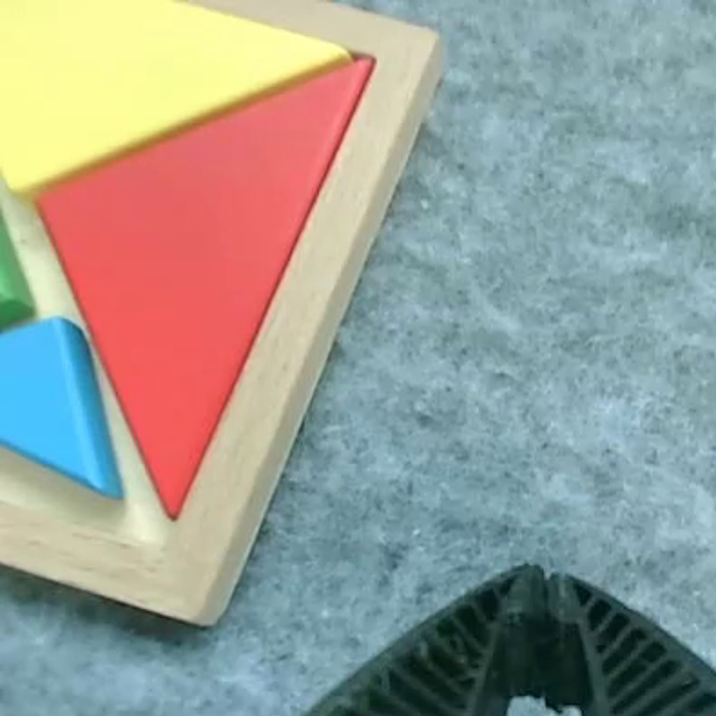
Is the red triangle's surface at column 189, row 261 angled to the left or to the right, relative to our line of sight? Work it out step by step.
Normal (right, down, forward): (-0.22, -0.31, -0.92)
Result: left
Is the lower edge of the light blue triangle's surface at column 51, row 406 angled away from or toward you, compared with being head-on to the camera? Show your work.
Normal (right, down, forward): (-0.25, -0.31, -0.92)
Result: toward
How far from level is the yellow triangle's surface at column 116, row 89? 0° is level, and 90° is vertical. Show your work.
Normal (right, down, forward): (-0.23, -0.32, -0.92)
Up: (-0.25, -0.32, -0.91)
Result: 1 degree
